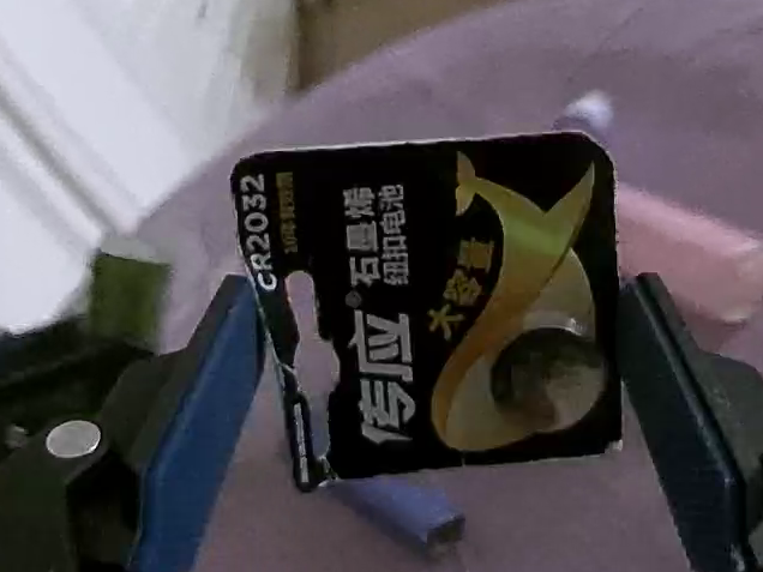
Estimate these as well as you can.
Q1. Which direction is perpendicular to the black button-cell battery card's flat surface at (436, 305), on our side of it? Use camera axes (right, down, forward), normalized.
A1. x=-0.12, y=0.22, z=-0.97

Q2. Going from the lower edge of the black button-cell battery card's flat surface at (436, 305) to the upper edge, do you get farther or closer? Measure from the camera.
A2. Closer.

